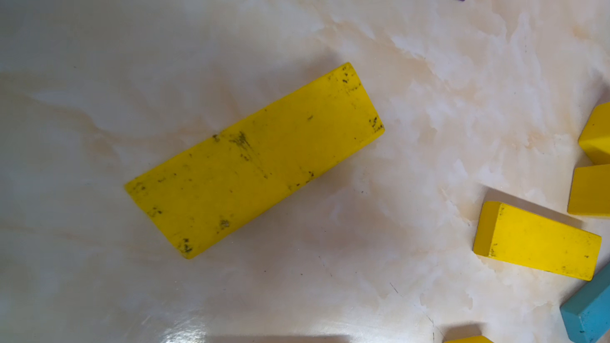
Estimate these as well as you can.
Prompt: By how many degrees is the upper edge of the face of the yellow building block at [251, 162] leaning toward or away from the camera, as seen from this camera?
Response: 6° away

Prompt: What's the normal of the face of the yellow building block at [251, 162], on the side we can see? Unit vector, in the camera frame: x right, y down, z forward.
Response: x=0.08, y=-0.08, z=-0.99

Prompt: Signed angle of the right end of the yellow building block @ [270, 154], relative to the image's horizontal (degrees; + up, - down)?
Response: 32

